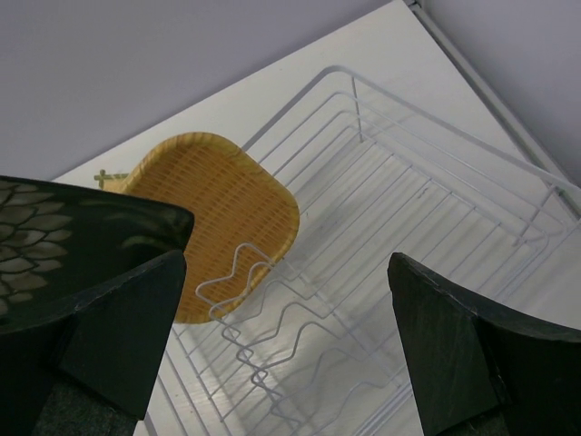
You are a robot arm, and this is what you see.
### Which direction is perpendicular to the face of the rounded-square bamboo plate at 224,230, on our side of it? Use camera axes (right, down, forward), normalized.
(0.44, 0.43, -0.78)

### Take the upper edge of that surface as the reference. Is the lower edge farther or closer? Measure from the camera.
farther

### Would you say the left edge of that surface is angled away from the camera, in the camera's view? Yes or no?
no

